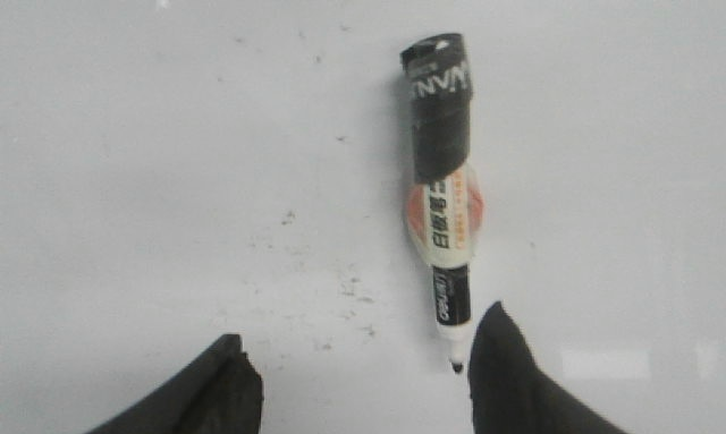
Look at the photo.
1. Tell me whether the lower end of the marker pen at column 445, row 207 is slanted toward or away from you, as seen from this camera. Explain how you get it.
Ends: lower column 456, row 372; upper column 434, row 35
Axis, upper to lower (right, down, forward): x=0.13, y=0.89, z=0.45
Result: away
